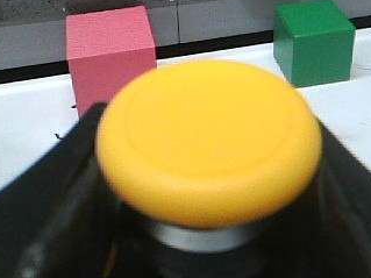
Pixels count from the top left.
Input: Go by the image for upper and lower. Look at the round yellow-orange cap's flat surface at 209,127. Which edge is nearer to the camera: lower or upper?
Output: The lower edge
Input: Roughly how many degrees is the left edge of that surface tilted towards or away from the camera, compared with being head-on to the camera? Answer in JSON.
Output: {"direction": "none", "degrees": 0}
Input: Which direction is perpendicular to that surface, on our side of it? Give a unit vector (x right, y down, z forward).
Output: (-0.03, -0.73, -0.68)
